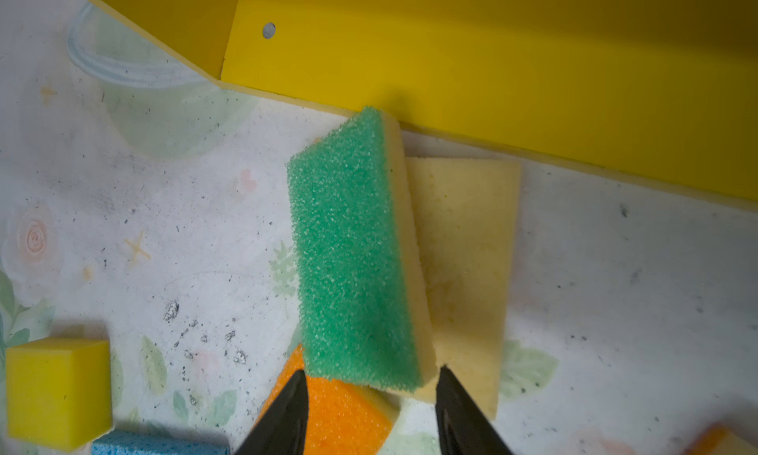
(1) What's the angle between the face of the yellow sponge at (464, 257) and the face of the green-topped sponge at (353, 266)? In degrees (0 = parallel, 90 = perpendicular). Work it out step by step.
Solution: Normal (right, down, forward): (-0.17, -0.04, -0.99)
Other normal: (-0.54, -0.06, -0.84)
Result: 23 degrees
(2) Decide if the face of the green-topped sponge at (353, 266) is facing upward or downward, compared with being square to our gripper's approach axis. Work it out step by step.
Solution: Normal (right, down, forward): (-0.54, -0.06, -0.84)
Fingers: (-0.04, -0.44, 0.90)
Result: upward
